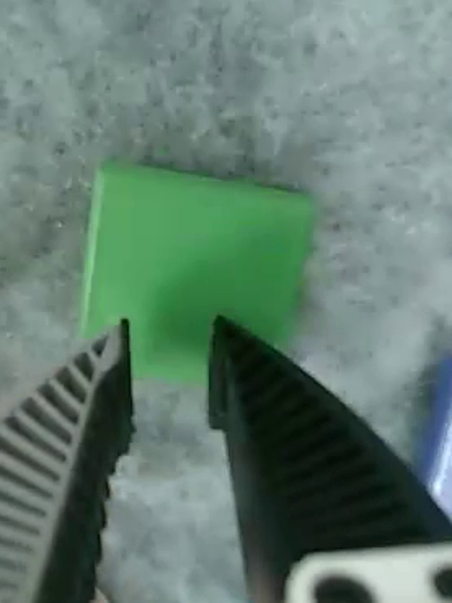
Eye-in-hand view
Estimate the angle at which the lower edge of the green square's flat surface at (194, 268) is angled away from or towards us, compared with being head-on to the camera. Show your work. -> Normal (right, down, forward): (0.00, 0.31, -0.95)
Result: away by 15 degrees
